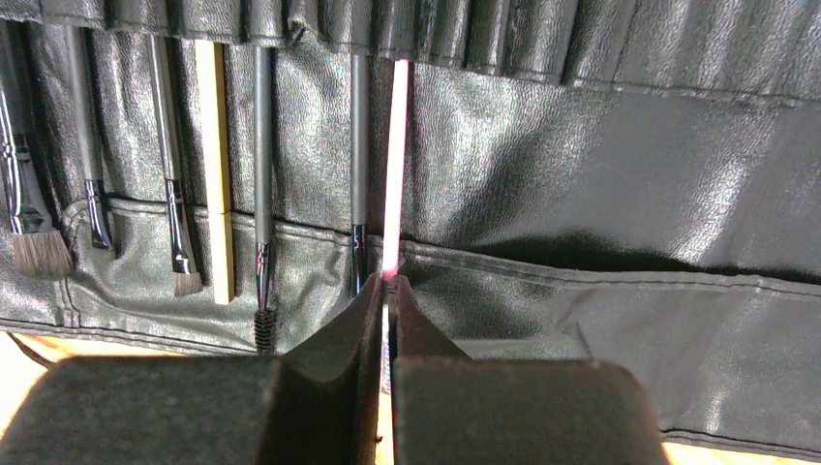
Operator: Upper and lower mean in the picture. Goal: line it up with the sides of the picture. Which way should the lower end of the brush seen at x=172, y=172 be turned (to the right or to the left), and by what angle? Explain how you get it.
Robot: Ends: lower x=186, y=295; upper x=157, y=36
Result: turn it 7° left
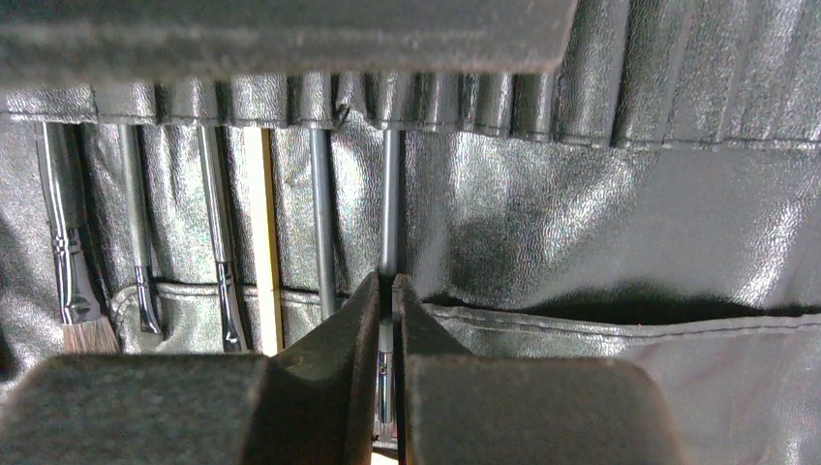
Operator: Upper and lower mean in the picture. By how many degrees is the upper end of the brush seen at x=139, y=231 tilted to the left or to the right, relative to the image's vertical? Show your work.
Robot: Ends: upper x=127, y=125; lower x=150, y=335
Result: 6° left
